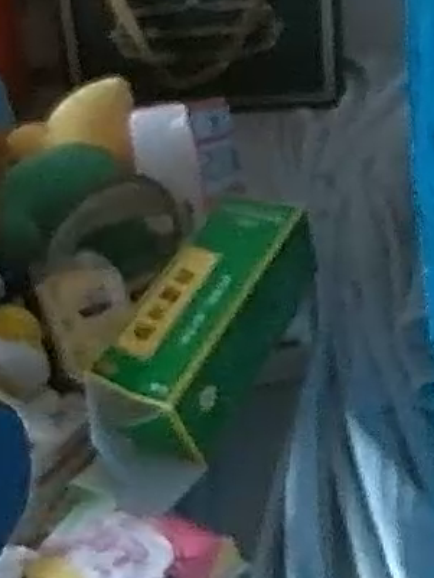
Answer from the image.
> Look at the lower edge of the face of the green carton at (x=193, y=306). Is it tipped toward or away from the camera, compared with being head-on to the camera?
Toward the camera
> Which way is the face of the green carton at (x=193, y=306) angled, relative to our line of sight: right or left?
Left
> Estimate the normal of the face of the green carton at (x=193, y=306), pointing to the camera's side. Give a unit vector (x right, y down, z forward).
[-0.18, -0.70, -0.69]
